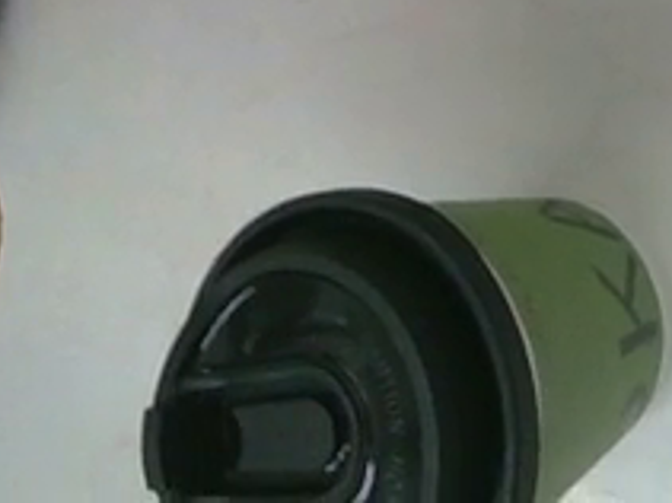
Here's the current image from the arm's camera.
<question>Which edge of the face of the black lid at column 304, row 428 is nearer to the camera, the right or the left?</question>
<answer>the right edge</answer>
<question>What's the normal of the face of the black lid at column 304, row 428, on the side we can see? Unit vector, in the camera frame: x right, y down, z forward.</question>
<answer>(-0.58, 0.03, -0.81)</answer>
